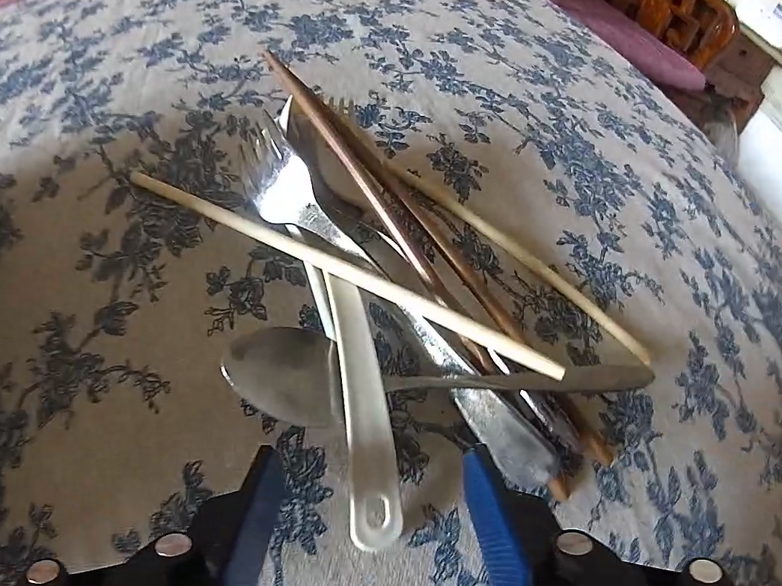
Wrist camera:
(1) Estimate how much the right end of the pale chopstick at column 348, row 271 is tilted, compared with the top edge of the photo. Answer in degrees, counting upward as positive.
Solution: -25
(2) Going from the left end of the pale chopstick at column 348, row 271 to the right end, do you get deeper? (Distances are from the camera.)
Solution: No.
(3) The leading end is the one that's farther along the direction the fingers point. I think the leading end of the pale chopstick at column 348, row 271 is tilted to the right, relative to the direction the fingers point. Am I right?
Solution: No.
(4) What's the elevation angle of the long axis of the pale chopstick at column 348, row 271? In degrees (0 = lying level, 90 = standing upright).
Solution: 14 degrees.
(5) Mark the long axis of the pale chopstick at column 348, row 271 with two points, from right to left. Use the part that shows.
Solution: column 563, row 375 and column 129, row 177
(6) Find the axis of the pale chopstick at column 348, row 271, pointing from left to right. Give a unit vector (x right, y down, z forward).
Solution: (0.84, 0.39, -0.37)
